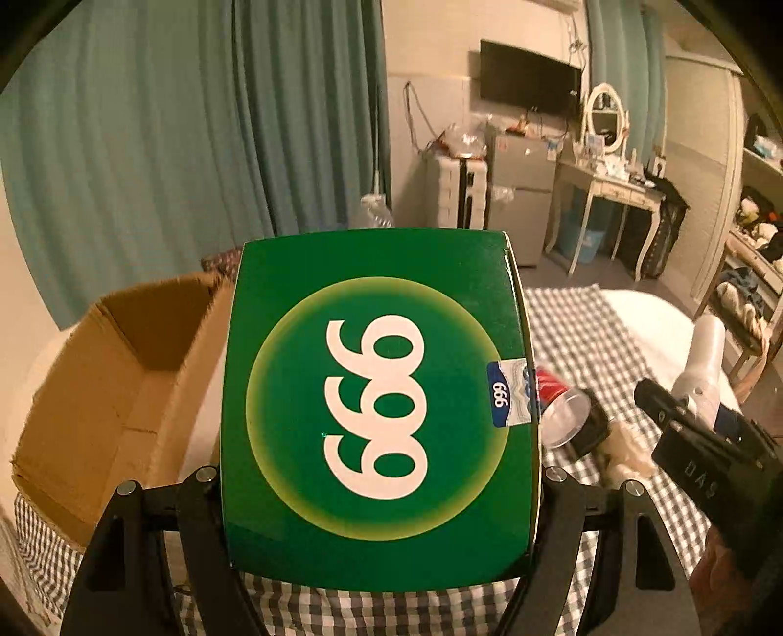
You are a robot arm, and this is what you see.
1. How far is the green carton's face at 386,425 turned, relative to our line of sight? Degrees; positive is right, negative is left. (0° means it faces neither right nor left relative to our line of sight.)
0
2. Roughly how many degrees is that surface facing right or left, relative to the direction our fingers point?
3° left
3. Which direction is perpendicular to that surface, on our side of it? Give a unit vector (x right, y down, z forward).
[0.02, -0.41, -0.91]
